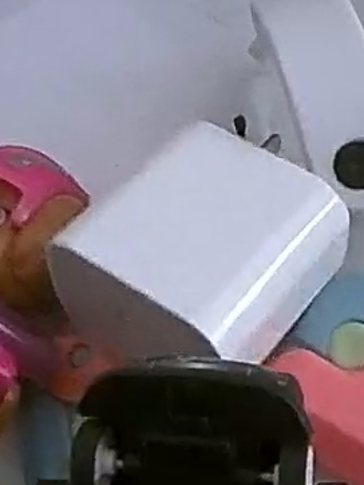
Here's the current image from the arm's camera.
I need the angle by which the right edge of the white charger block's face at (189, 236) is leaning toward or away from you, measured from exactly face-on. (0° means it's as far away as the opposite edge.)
toward me by 6 degrees
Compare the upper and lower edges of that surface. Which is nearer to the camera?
the lower edge
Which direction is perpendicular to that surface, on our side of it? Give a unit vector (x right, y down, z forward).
x=-0.09, y=-0.48, z=-0.87
